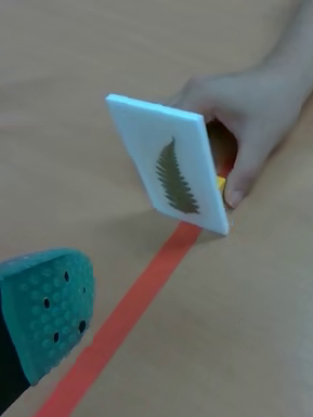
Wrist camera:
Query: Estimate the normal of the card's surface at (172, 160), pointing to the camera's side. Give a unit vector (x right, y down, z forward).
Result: (-0.53, 0.70, -0.47)
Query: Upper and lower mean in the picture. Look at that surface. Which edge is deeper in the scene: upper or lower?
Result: The lower edge.
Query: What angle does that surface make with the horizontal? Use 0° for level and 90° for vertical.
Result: 83°.
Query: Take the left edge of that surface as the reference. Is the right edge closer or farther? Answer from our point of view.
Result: Closer.
